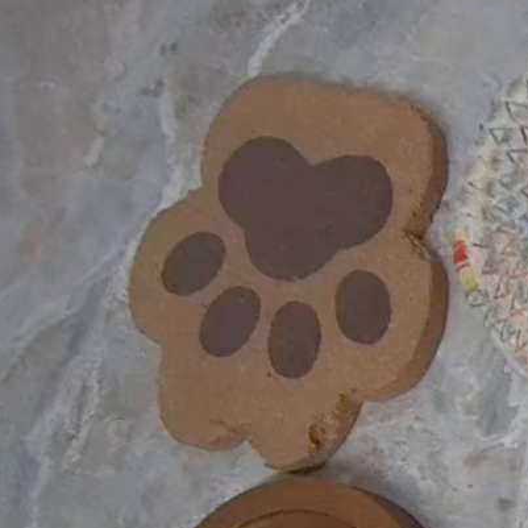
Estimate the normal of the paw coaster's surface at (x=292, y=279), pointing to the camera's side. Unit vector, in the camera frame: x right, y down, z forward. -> [-0.72, -0.34, -0.60]
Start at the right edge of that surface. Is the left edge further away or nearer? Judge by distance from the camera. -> Further away
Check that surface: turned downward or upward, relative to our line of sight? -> Up
